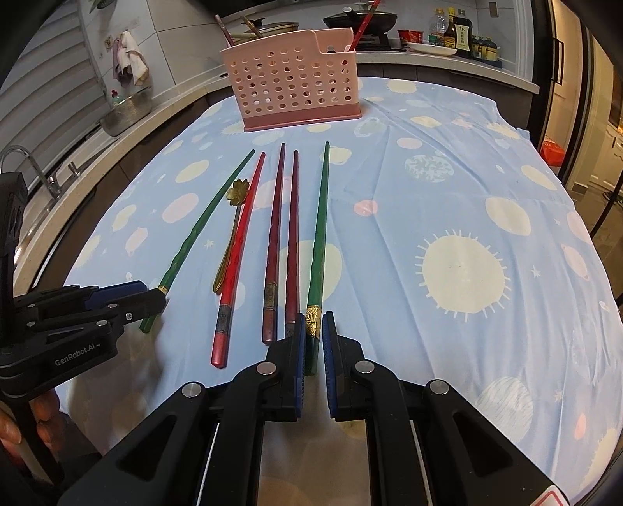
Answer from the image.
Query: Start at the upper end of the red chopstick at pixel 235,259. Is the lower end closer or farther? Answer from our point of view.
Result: closer
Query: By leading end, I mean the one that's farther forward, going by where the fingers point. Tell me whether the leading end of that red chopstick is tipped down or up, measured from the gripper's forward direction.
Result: up
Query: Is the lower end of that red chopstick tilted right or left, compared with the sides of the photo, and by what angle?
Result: left by 12°
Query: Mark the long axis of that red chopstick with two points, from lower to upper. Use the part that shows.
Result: 218,367 and 264,152
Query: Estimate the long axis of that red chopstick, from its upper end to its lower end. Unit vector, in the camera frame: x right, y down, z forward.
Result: (0.02, 0.77, -0.63)
